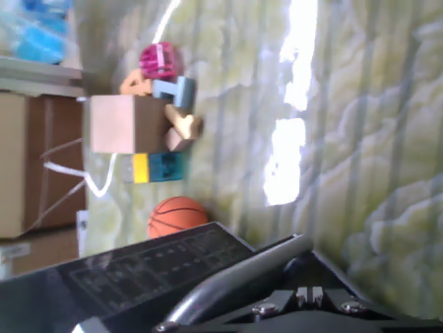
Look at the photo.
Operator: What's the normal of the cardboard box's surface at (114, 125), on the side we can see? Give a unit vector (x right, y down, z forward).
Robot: (-0.56, 0.07, -0.82)
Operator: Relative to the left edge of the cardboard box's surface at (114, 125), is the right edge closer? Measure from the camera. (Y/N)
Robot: Y
